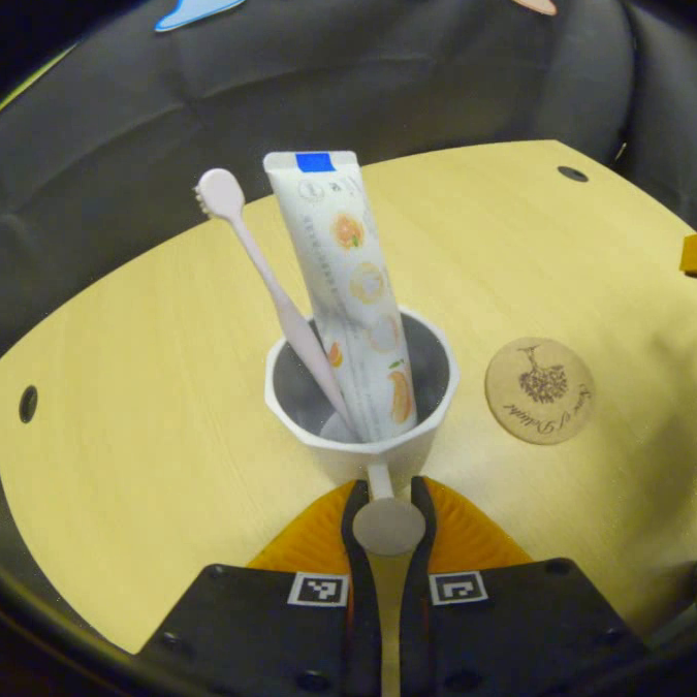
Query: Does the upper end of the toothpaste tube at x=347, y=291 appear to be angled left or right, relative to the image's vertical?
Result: Left.
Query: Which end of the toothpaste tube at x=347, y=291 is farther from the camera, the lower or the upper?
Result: Lower.
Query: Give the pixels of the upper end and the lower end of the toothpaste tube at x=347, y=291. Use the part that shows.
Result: x=313, y=143 and x=384, y=439
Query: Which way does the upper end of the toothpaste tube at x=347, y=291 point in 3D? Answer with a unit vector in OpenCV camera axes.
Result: x=-0.22, y=-0.92, z=-0.32
